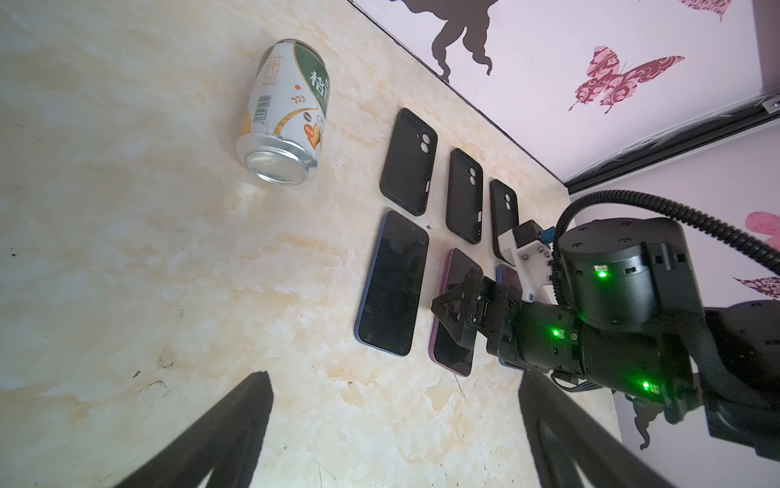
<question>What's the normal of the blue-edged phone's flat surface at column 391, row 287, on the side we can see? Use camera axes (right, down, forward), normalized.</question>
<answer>x=0.58, y=-0.24, z=-0.78</answer>
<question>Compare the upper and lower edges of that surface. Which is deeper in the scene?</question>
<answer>Upper</answer>
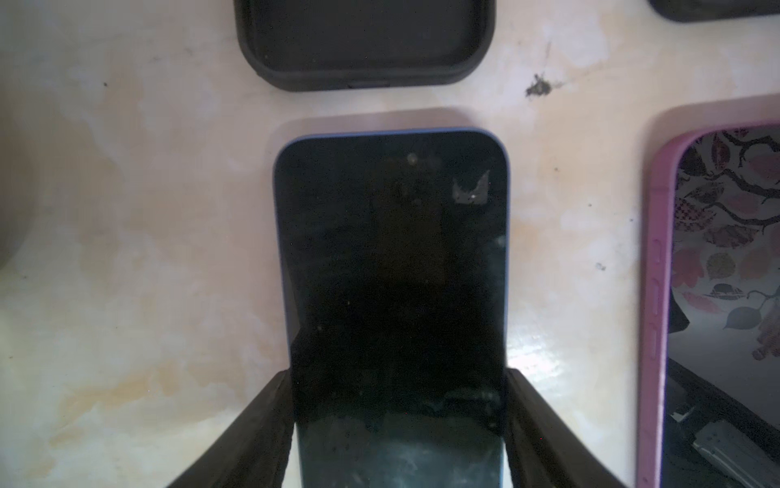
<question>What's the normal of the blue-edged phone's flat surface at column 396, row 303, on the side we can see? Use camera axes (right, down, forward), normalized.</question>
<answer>x=-0.04, y=0.18, z=-0.98</answer>
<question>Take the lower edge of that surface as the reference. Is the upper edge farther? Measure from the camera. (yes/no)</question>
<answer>No</answer>
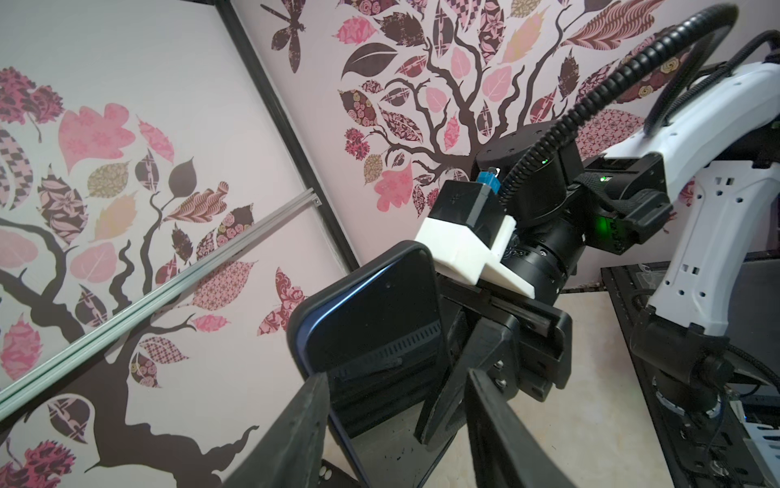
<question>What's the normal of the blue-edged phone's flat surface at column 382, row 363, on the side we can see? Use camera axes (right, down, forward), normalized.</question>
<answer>x=0.65, y=0.24, z=-0.72</answer>
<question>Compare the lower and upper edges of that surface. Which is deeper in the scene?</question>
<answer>Lower</answer>
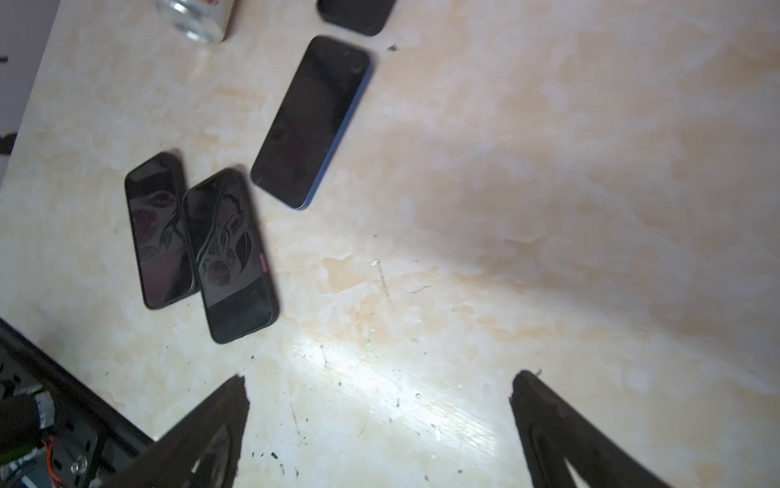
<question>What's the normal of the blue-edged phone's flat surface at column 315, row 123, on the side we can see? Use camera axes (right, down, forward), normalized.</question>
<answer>x=-0.25, y=-0.06, z=-0.97</answer>
